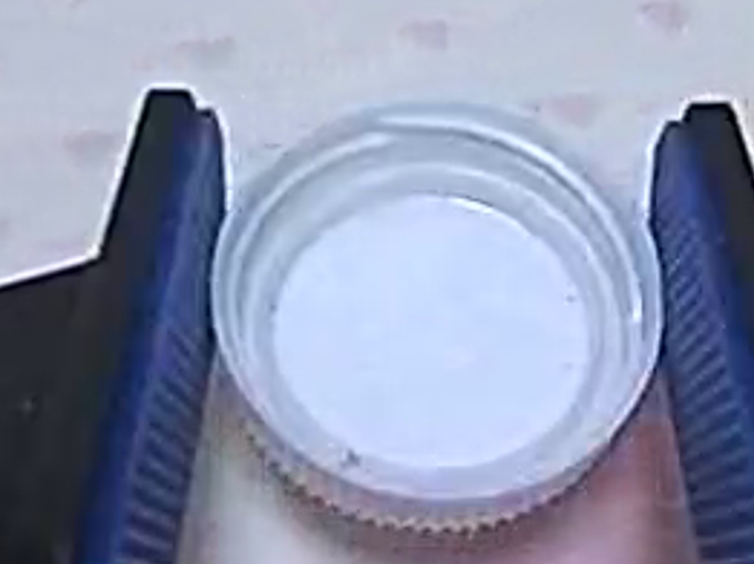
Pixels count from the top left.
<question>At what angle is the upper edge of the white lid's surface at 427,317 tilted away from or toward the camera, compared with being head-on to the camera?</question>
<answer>18 deg away from the camera.</answer>
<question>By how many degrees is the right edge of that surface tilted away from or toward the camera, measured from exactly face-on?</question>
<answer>5 deg away from the camera.</answer>
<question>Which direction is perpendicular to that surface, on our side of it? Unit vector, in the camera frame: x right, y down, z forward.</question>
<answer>[0.05, -0.32, -0.94]</answer>
